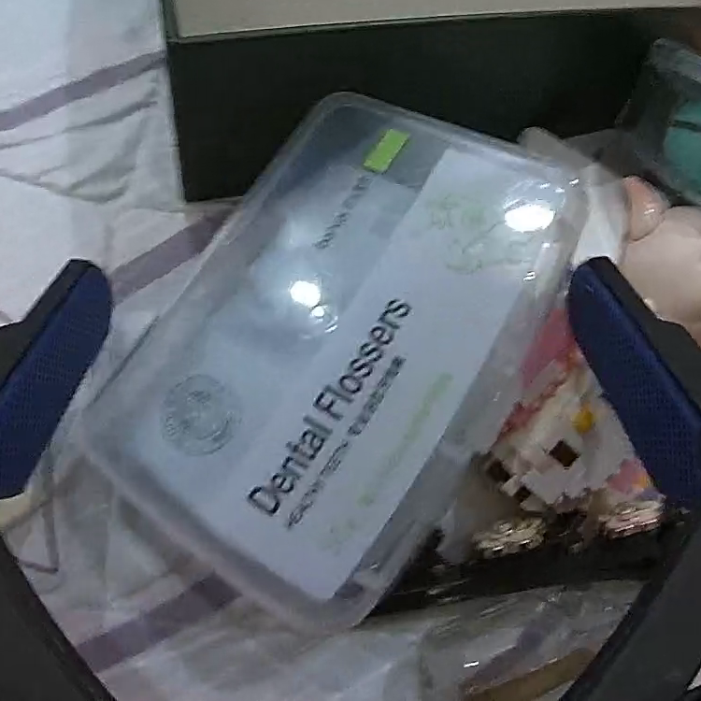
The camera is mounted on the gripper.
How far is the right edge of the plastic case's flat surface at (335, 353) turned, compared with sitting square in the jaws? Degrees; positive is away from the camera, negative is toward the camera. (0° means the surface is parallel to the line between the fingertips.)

-10

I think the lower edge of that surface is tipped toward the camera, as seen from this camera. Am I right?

yes

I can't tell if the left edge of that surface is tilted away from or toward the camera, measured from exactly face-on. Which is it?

away

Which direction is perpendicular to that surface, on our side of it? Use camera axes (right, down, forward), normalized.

[-0.14, -0.22, -0.97]

